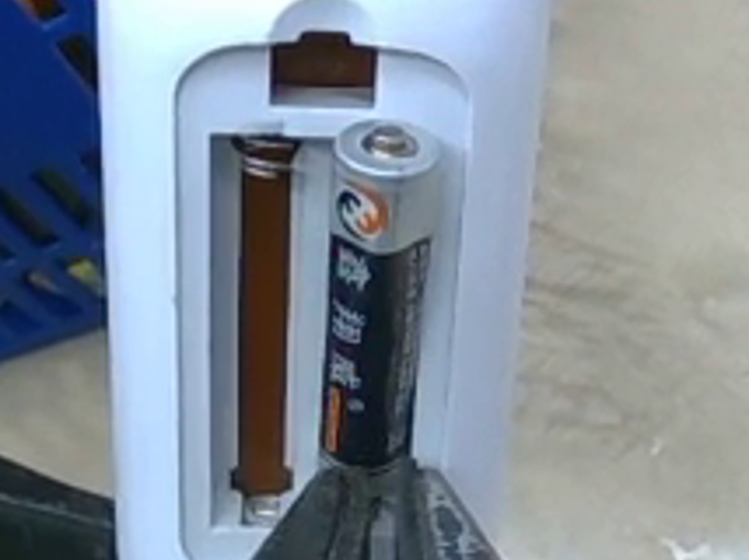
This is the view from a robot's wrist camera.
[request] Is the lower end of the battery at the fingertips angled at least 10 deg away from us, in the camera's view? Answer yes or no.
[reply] Yes.
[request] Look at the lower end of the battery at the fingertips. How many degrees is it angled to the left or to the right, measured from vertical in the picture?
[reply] 5 deg left.
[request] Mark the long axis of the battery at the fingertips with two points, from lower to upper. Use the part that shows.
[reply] (x=360, y=467) and (x=389, y=121)
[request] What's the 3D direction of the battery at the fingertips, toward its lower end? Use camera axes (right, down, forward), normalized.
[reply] [-0.07, 0.89, 0.44]
